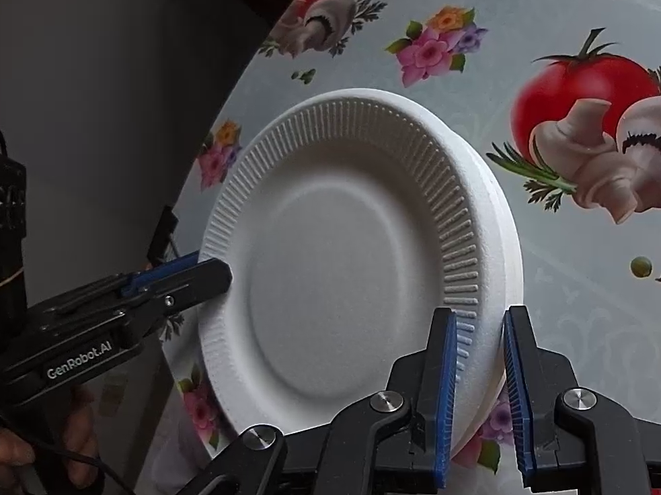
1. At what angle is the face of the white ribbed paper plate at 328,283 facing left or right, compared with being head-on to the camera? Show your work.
Normal (right, down, forward): [-0.67, -0.16, -0.72]
Result: Left by 43 degrees
